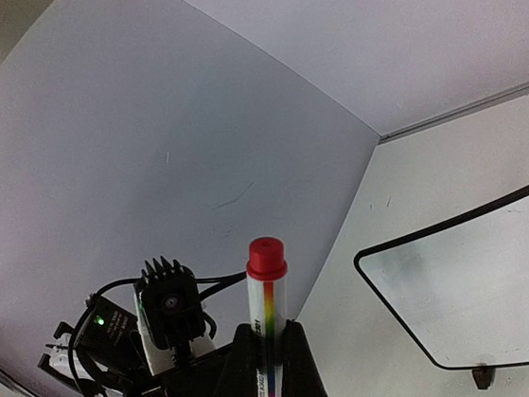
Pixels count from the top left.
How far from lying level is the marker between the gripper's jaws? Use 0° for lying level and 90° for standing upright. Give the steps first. Ends: lower (269,396); upper (266,238)
Axis, upper to lower (right, down, forward): [0.02, 0.96, 0.27]
Up: [-0.83, -0.50, -0.24]
Result: 34 degrees
